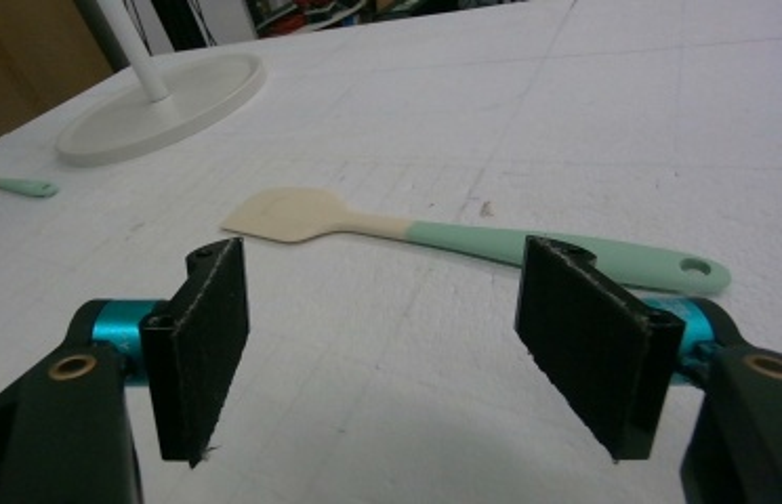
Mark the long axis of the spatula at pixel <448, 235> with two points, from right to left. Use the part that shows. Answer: <732, 273> and <224, 205>
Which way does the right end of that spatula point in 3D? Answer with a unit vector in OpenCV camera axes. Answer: (0.86, 0.15, -0.49)
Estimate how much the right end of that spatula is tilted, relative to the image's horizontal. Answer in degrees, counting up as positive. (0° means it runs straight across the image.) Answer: -8
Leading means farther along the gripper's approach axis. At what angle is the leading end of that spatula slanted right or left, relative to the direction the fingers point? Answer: 53° left
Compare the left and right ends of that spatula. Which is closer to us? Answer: right
